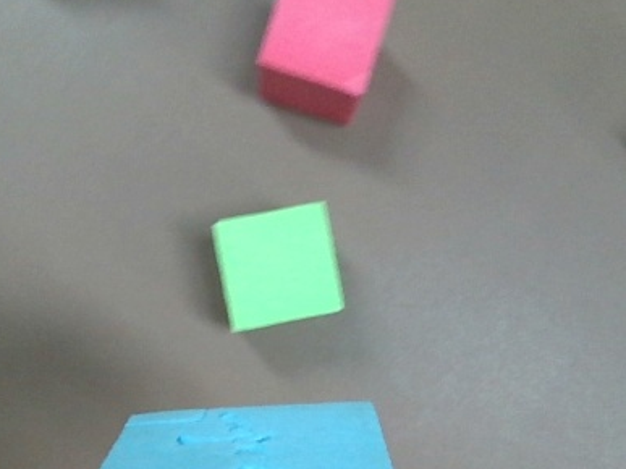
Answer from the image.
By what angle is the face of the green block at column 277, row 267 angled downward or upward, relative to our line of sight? 5 deg up
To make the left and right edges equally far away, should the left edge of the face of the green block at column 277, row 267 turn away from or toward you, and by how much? turn it 1 deg away from me
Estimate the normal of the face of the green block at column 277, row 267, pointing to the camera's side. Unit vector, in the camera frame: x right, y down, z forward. x=0.08, y=-0.15, z=-0.99
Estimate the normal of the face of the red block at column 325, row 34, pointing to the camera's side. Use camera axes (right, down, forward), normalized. x=0.07, y=-0.13, z=-0.99
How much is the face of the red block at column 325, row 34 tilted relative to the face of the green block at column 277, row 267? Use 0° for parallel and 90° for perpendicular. 1 deg
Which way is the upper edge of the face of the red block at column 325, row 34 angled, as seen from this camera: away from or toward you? away
